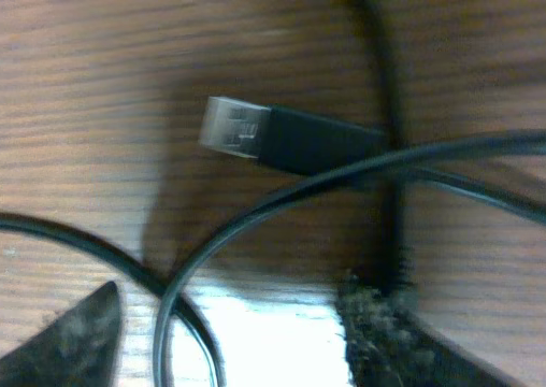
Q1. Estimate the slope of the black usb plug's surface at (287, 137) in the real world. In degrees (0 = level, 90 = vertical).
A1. 3°

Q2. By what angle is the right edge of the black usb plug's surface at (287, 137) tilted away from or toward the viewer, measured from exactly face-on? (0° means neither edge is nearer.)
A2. 4° toward the viewer

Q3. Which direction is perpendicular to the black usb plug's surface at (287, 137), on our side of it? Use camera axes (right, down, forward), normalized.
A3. (-0.11, 0.19, -0.98)

